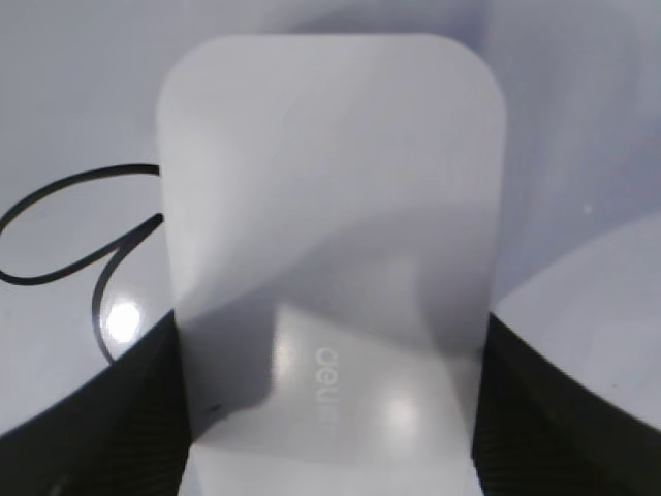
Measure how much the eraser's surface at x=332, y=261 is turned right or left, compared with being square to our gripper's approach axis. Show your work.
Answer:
Normal (right, down, forward): [-0.02, 0.32, -0.95]
Fingers: [-0.02, -0.45, 0.89]
Result: Left by 3°
